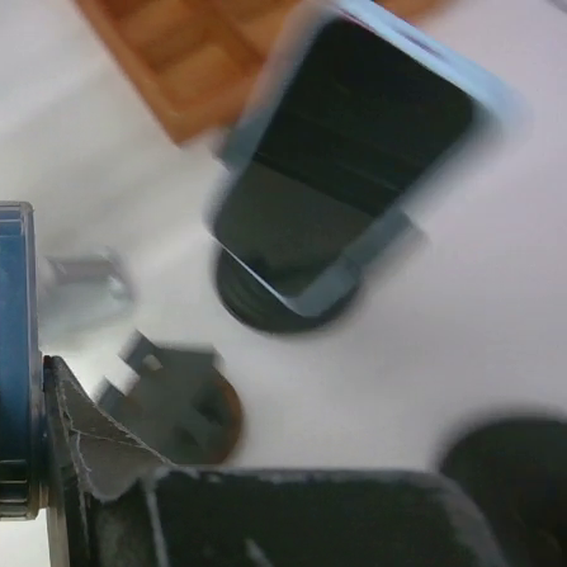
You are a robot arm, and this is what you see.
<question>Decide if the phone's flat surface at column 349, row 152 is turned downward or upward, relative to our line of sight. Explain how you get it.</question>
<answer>Normal (right, down, forward): (-0.57, 0.58, -0.58)
Result: down</answer>
